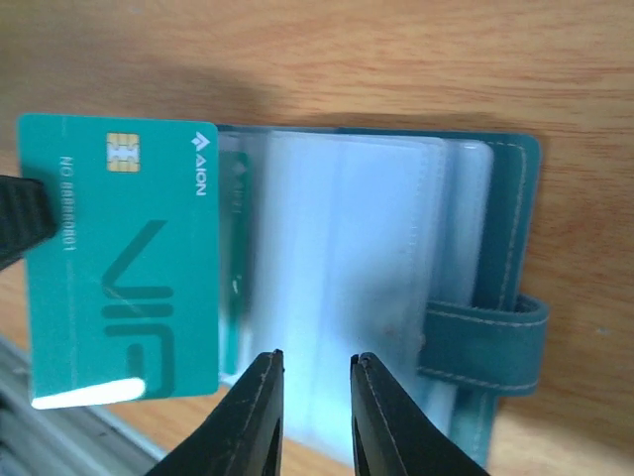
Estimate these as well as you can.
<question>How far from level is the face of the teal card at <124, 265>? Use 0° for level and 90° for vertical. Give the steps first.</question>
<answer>Normal (right, down, forward): (0.24, 0.09, -0.97)
Up: (-0.49, 0.09, -0.87)
Result: 43 deg</answer>
